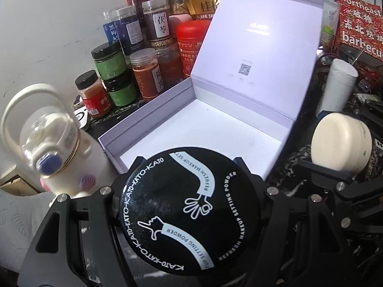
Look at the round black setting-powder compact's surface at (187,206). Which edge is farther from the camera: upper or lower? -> Upper.
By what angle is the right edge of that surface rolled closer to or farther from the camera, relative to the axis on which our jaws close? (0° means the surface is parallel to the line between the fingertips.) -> Closer by 2 deg.
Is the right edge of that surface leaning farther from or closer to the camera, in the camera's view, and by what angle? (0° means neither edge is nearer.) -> Closer by 2 deg.
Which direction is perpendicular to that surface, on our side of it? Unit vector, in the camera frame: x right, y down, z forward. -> (-0.01, -0.52, -0.86)
